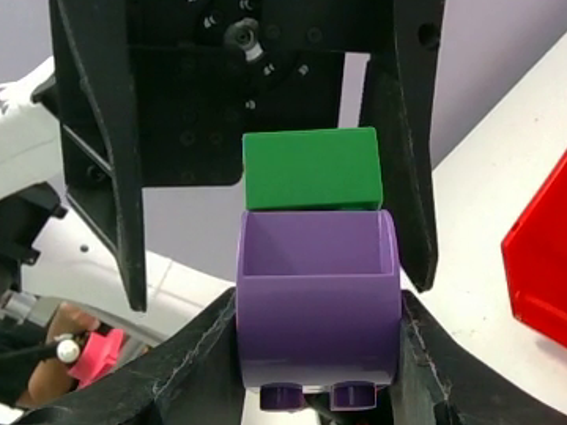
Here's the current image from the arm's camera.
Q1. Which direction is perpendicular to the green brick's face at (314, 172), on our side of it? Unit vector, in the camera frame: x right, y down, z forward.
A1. x=-0.01, y=-0.25, z=-0.97

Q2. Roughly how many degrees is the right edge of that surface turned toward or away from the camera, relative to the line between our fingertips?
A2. 5° away from the camera

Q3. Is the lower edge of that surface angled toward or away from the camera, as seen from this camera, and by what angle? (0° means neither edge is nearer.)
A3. 18° toward the camera

